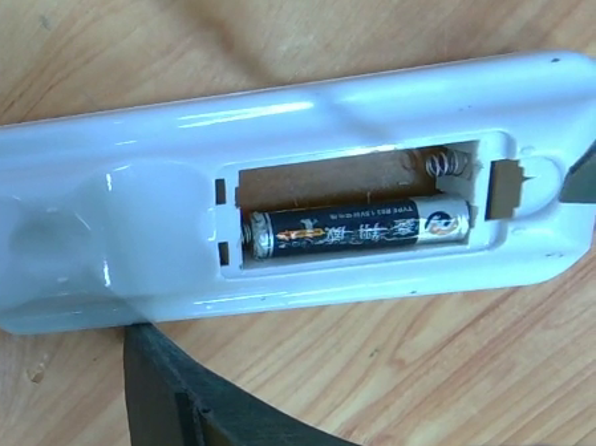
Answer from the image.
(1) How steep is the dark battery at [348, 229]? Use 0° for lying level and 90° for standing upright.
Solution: 1°
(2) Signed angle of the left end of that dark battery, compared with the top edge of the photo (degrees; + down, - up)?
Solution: 6
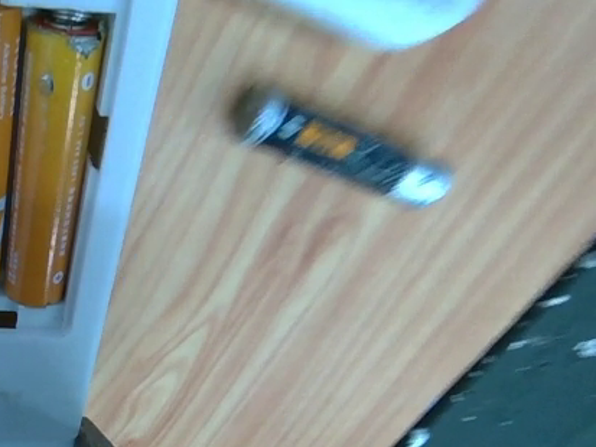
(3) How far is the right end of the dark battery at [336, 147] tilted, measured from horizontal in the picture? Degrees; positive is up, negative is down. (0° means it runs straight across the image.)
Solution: -23
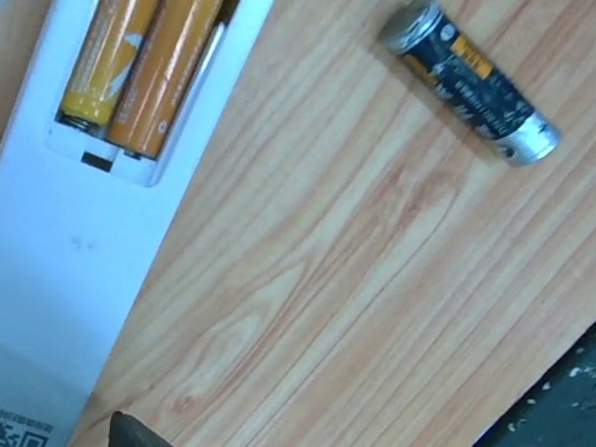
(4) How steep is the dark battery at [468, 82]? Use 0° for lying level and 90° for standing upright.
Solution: 1°
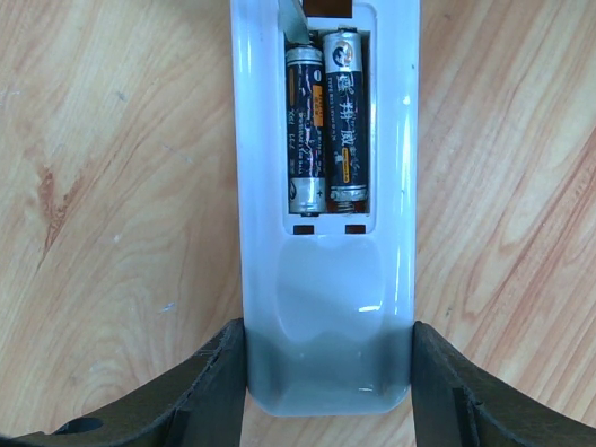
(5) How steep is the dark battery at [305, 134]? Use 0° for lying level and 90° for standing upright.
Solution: 2°
